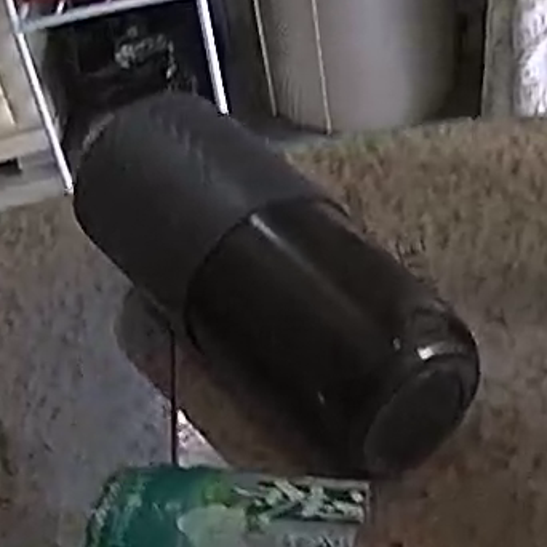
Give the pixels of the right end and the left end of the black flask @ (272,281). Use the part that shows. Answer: (441,443) and (100,126)
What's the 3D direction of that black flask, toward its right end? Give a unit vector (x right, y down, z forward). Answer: x=0.61, y=0.57, z=-0.55
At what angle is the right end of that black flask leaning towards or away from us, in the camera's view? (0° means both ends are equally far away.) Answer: towards us by 36°
